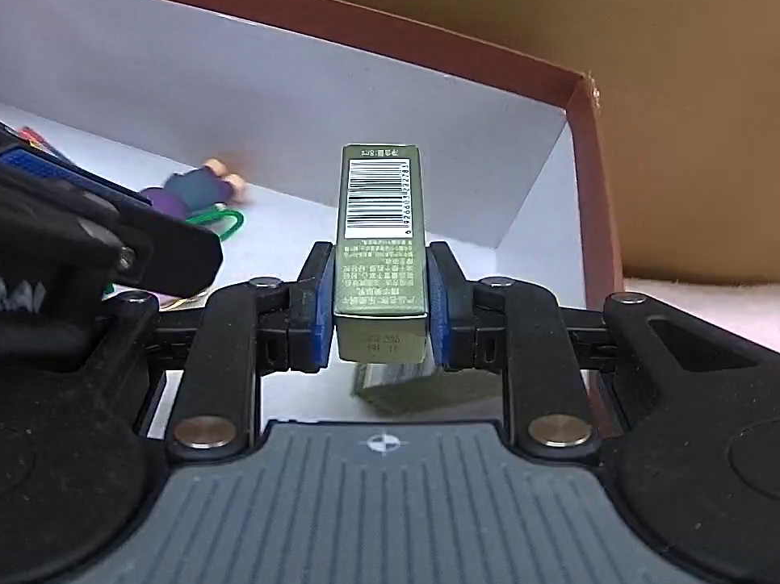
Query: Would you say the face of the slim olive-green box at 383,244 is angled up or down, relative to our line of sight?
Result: up
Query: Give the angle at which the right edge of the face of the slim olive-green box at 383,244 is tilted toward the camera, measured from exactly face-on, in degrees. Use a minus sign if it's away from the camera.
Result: 2
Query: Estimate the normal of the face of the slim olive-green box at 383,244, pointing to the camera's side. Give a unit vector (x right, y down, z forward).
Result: (-0.02, -0.63, -0.78)
